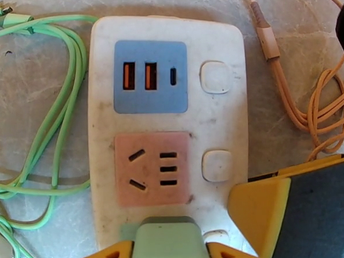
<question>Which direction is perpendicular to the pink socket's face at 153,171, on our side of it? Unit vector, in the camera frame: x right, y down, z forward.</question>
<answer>[0.21, 0.01, -0.98]</answer>
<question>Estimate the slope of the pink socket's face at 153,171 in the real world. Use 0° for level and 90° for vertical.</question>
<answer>4°.</answer>
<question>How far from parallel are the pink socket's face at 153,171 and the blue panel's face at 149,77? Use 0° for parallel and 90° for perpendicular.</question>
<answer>1°.</answer>
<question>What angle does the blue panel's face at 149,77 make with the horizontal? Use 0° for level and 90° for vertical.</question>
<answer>3°.</answer>
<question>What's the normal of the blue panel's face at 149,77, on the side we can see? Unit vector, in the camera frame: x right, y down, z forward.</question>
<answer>[0.19, 0.01, -0.98]</answer>
